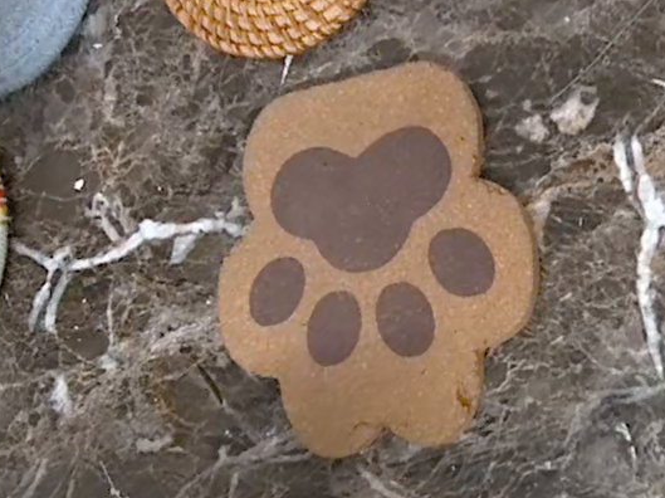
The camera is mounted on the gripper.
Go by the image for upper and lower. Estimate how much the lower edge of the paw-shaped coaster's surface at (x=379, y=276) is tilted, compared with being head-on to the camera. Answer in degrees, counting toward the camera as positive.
5
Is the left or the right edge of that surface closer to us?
The right edge.
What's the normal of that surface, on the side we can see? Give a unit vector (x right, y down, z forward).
[-0.50, -0.10, -0.86]
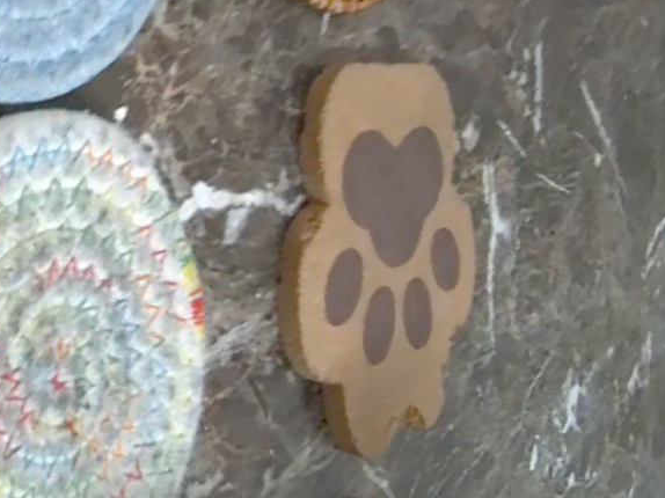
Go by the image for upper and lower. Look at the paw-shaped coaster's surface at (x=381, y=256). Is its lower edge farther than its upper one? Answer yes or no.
Yes.
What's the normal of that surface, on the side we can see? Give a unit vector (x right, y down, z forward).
[0.88, 0.07, -0.47]
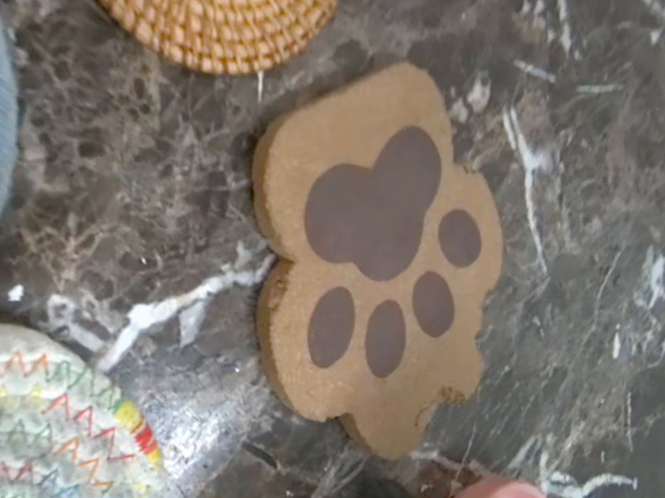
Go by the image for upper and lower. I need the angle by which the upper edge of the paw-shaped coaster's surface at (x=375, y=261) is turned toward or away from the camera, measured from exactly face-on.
Toward the camera by 7°.
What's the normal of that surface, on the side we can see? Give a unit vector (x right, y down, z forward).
[0.75, 0.06, -0.66]
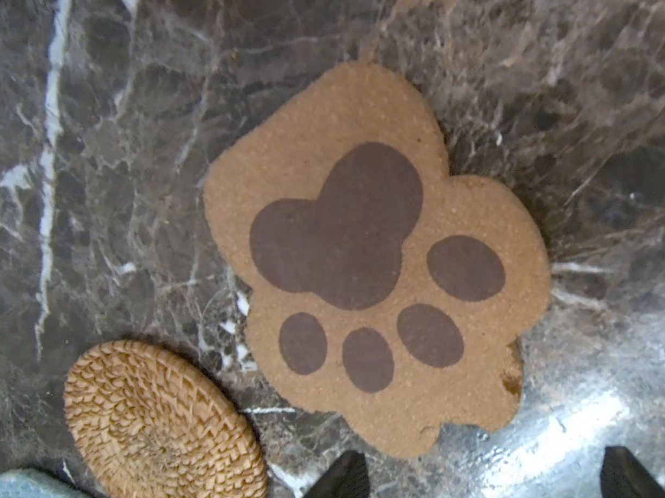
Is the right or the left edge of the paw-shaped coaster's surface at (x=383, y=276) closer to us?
The right edge.
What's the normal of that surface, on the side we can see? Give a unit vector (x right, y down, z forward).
[-0.54, 0.27, -0.80]
